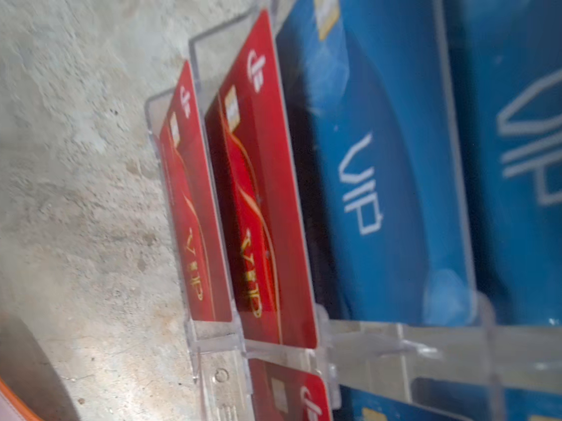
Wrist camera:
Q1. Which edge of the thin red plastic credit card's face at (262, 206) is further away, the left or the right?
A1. The left edge.

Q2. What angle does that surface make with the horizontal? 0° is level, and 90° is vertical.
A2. 58°.

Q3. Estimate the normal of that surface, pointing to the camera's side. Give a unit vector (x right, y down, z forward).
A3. x=-0.82, y=0.07, z=-0.57

